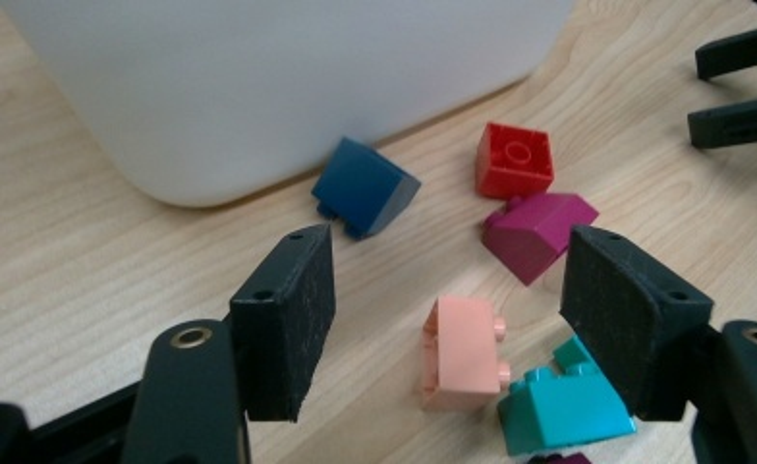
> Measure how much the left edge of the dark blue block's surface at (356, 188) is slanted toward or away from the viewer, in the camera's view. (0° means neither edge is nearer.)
Away by 22 degrees
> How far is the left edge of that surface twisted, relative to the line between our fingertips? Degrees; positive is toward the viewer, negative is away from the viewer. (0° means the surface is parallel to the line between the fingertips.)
-14
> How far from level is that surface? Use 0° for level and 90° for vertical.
42 degrees
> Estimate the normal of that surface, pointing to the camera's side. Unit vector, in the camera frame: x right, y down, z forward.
x=-0.32, y=0.05, z=-0.95
